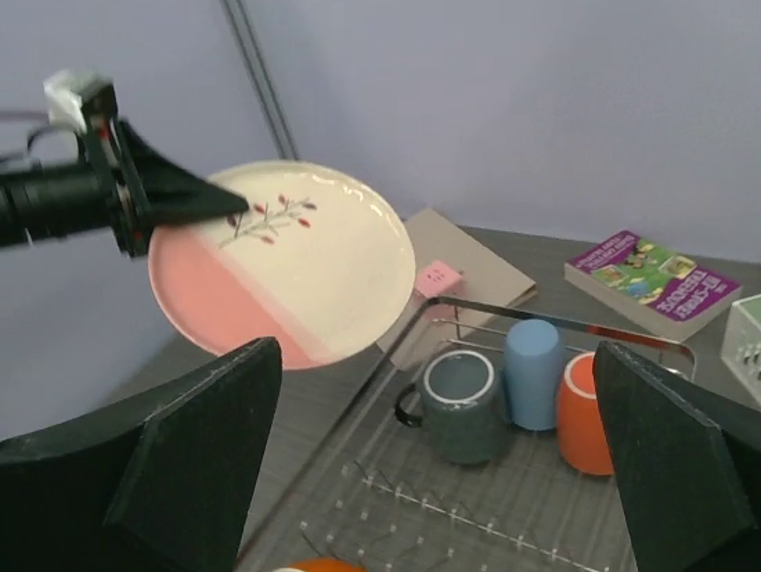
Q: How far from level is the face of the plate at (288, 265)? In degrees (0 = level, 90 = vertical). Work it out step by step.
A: Normal (right, down, forward): x=0.16, y=-0.56, z=-0.82
Up: x=-0.23, y=-0.77, z=-0.60
Result: 29°
